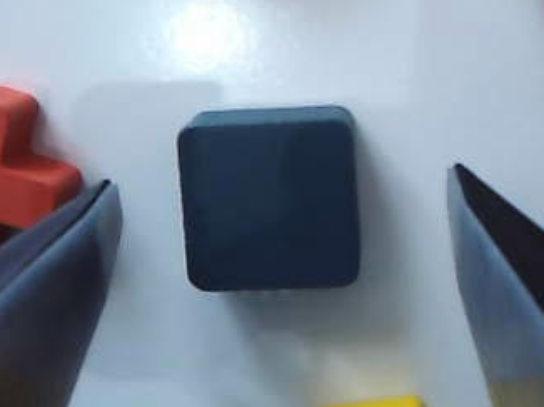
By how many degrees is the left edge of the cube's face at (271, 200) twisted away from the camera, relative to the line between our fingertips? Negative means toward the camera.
6
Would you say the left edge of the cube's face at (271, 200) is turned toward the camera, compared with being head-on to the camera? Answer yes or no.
No
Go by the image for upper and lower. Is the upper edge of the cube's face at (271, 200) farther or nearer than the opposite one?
Nearer
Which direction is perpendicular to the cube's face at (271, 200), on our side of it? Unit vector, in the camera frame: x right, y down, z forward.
[-0.14, 0.32, -0.94]
